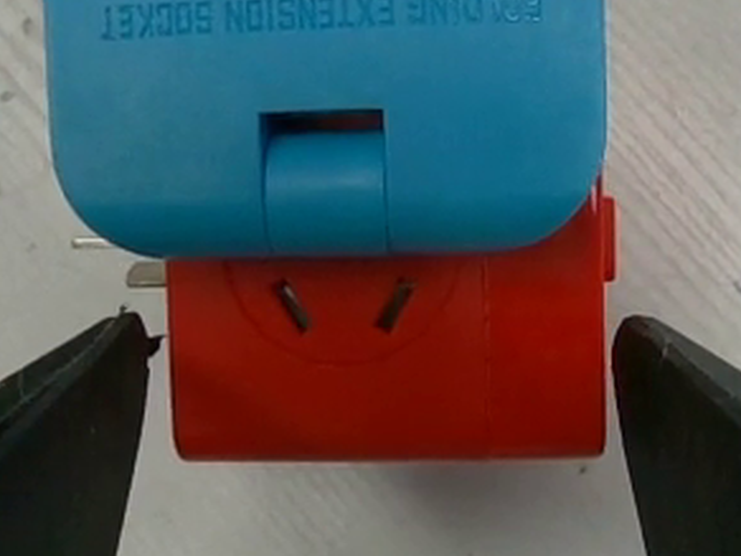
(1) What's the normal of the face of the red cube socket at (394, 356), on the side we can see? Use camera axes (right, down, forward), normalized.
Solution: x=-0.08, y=0.17, z=-0.98
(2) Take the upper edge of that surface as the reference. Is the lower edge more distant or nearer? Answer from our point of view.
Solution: more distant
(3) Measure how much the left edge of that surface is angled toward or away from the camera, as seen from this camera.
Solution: away by 3 degrees
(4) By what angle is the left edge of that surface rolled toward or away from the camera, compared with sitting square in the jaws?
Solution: away by 4 degrees
